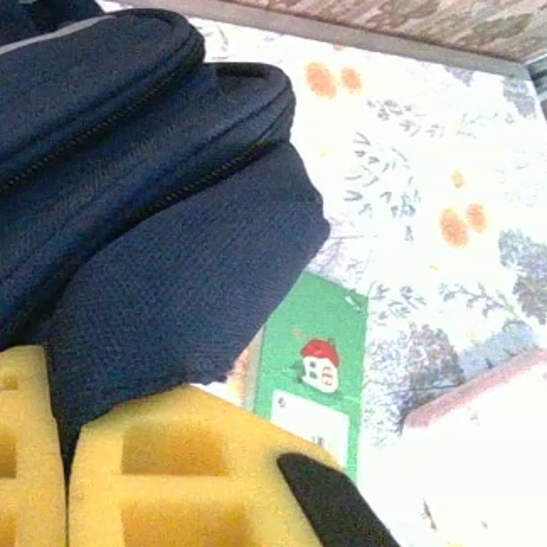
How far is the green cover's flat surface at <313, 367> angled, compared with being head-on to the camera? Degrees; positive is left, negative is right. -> -44
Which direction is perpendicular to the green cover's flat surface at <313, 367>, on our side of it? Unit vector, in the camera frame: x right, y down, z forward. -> x=0.66, y=-0.15, z=-0.73
